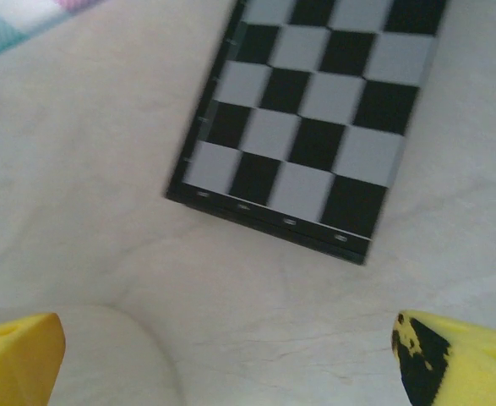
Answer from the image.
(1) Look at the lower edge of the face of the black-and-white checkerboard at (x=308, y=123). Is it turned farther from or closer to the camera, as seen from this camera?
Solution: Closer to the camera
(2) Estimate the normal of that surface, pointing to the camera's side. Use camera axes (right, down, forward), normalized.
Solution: [-0.29, -0.18, -0.94]
